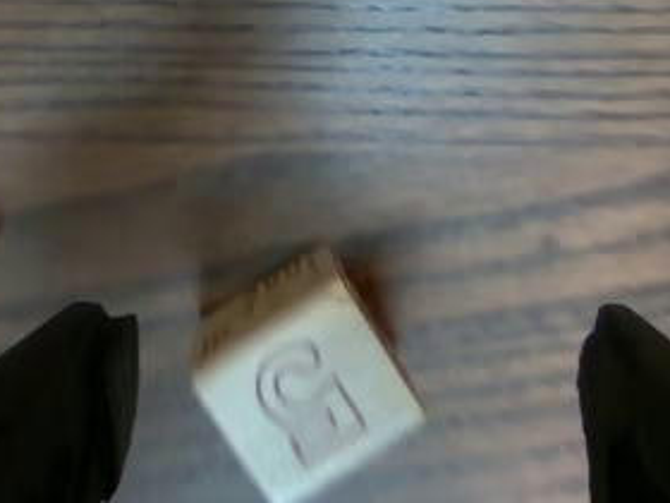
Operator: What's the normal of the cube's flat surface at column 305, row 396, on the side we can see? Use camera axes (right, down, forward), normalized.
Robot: [0.10, 0.22, -0.97]
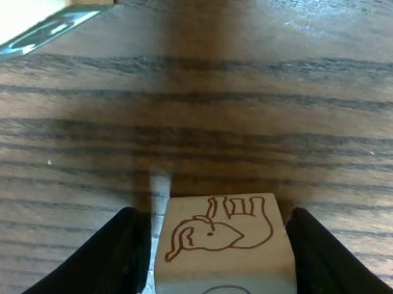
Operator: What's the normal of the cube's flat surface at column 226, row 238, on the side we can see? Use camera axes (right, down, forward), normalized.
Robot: [-0.06, -0.88, -0.46]
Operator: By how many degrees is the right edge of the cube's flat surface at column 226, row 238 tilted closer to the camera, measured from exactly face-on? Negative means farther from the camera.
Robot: 1
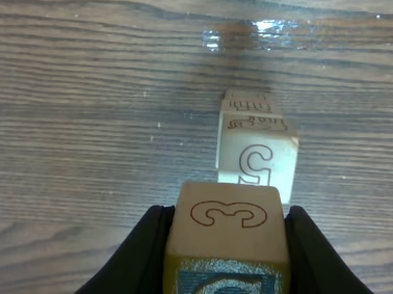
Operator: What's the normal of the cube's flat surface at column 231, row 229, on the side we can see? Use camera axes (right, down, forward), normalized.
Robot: [0.05, -0.86, -0.51]
